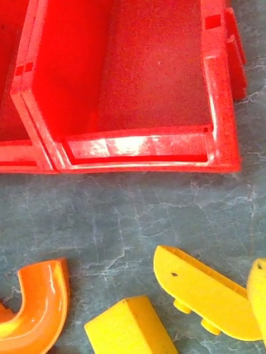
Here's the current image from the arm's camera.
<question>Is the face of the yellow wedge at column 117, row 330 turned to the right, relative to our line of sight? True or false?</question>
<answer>false</answer>
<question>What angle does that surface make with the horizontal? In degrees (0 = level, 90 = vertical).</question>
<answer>1°</answer>
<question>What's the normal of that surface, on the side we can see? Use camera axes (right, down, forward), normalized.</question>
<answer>[-0.41, -0.23, -0.88]</answer>
